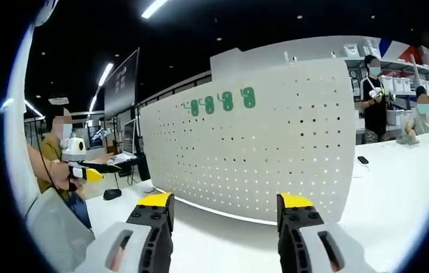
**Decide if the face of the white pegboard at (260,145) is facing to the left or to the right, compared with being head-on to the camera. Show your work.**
Normal (right, down, forward): (-0.57, 0.15, -0.81)
Result: Left.

